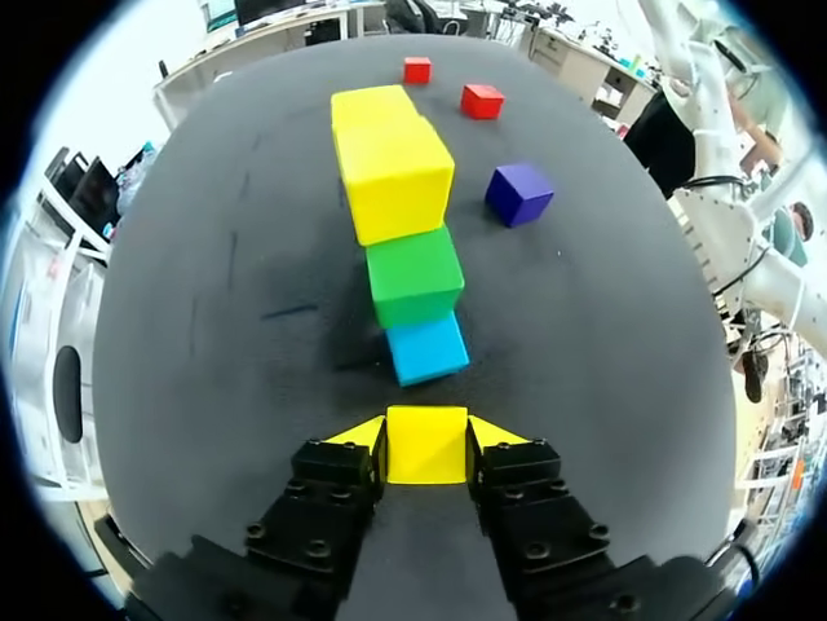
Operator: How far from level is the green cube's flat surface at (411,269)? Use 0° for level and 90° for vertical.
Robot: 5 degrees
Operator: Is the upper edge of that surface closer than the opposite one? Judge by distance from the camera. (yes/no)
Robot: no
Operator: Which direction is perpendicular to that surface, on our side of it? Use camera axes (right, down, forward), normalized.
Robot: [0.05, -0.25, -0.97]
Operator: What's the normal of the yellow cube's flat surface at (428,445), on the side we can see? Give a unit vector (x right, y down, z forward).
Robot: [-0.02, -0.47, -0.88]
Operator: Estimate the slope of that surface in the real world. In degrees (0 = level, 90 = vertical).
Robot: 9 degrees
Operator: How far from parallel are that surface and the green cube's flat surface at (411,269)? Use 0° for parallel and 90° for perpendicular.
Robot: 14 degrees
